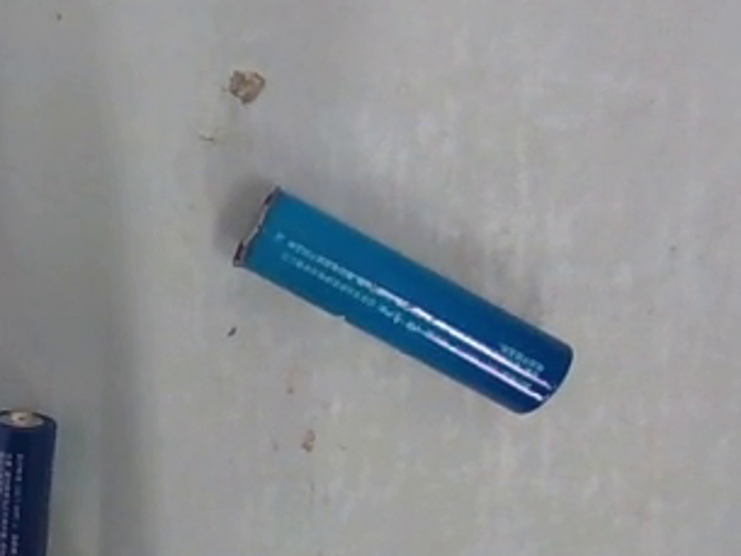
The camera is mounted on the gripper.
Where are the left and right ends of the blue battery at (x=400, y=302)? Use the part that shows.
(x=254, y=221) and (x=556, y=390)
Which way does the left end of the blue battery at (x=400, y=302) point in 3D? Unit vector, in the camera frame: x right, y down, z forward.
[-0.83, -0.51, -0.24]
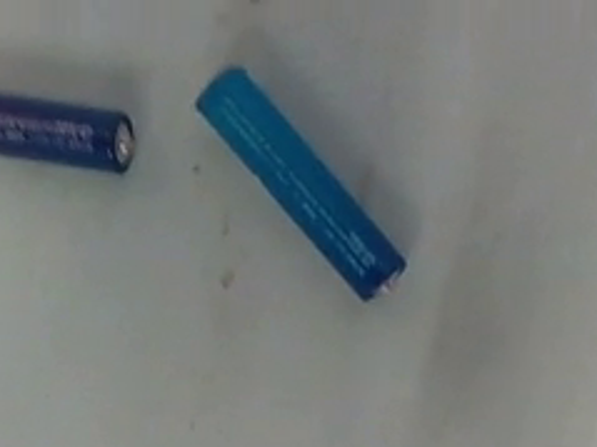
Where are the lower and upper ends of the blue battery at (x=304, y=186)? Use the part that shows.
(x=387, y=285) and (x=213, y=78)
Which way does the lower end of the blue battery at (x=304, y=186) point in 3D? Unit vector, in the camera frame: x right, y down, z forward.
[0.64, 0.73, -0.25]
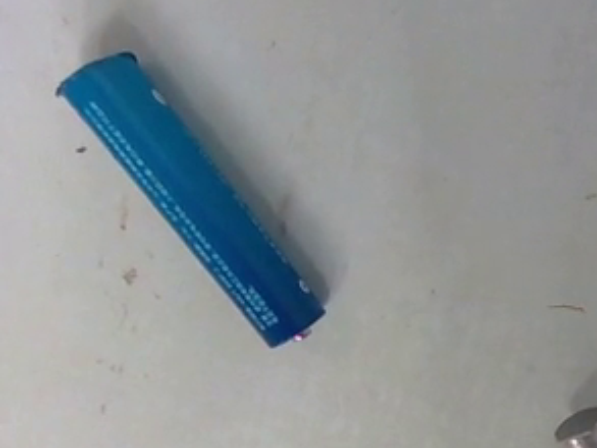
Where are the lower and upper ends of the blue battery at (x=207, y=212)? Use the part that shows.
(x=301, y=336) and (x=93, y=62)
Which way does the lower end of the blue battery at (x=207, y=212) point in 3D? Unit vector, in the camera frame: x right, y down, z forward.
[0.55, 0.84, -0.02]
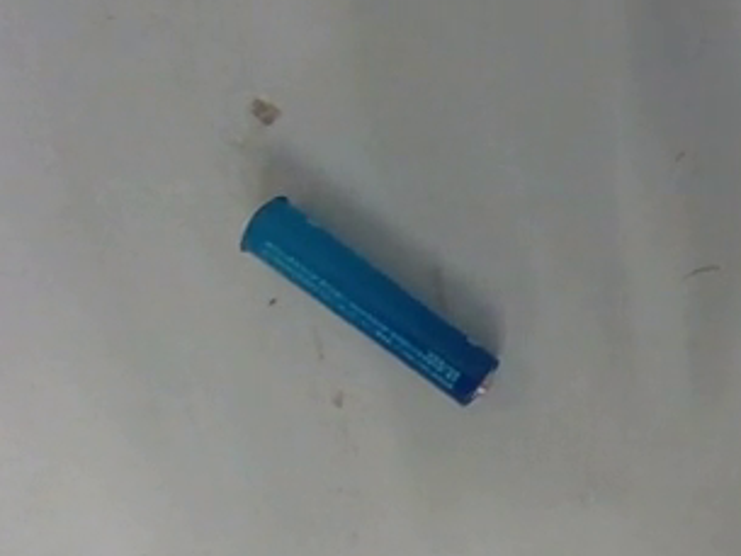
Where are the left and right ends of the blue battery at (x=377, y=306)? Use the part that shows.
(x=256, y=213) and (x=485, y=388)
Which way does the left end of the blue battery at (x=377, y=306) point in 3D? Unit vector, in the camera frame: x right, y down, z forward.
[-0.76, -0.59, 0.26]
